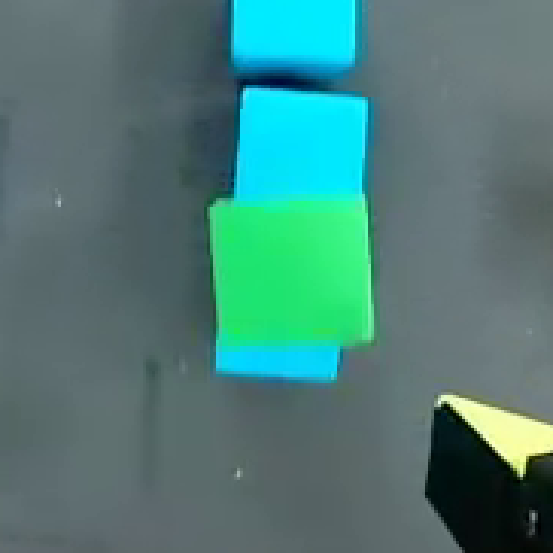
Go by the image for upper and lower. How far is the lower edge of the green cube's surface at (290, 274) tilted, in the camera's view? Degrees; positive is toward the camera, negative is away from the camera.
-7
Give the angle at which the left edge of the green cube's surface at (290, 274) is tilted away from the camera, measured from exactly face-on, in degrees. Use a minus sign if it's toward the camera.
-4
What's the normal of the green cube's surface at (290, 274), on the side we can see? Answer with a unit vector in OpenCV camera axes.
(0.06, 0.12, -0.99)
